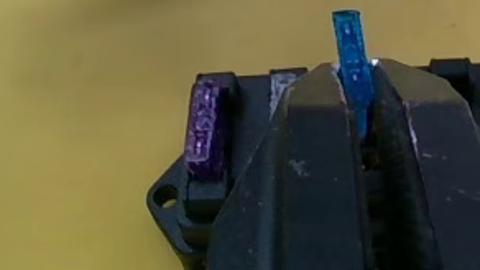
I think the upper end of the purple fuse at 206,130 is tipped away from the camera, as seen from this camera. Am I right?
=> Yep
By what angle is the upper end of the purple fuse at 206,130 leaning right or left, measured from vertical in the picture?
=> Right by 1°
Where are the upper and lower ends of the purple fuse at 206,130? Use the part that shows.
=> 207,79 and 205,182
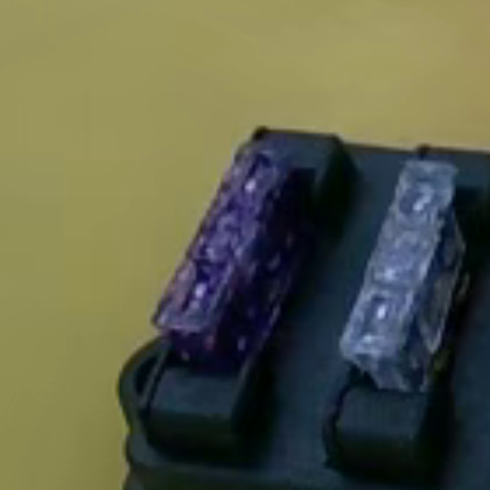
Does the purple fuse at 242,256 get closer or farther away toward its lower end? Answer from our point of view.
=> Closer
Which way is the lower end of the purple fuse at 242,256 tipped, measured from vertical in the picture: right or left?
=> Left
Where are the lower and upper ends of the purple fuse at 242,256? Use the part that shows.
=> 194,367 and 287,150
